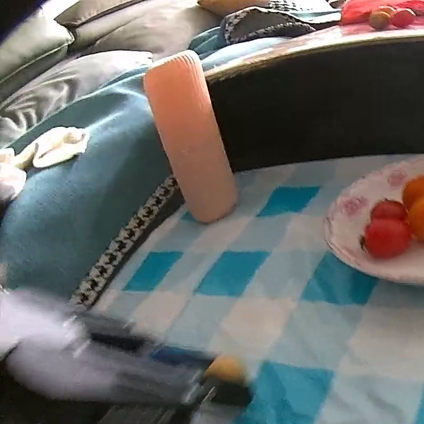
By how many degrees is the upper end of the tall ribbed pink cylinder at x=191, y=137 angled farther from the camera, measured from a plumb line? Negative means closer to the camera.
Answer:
-2
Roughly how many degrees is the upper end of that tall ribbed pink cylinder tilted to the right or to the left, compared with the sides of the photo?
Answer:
17° to the left.
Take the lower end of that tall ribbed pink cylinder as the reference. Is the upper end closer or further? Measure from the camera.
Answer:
Closer.
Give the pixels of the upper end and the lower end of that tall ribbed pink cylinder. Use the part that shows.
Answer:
x=168, y=56 and x=219, y=219
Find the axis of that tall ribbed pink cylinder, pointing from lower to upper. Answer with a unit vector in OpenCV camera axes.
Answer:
[-0.37, -0.84, -0.41]
